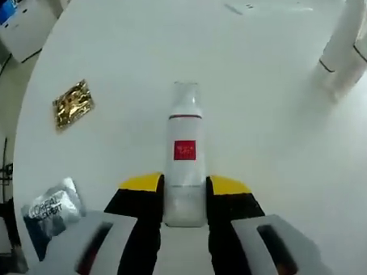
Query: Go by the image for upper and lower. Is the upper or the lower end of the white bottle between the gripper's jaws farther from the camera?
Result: the upper end
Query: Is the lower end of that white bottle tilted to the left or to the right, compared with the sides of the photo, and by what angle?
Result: to the right by 1 deg
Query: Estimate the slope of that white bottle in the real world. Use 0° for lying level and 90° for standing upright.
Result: 7 deg
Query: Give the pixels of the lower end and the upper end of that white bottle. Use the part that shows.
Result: (187, 227) and (184, 82)
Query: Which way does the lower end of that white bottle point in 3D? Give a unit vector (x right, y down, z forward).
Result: x=0.01, y=0.88, z=-0.48
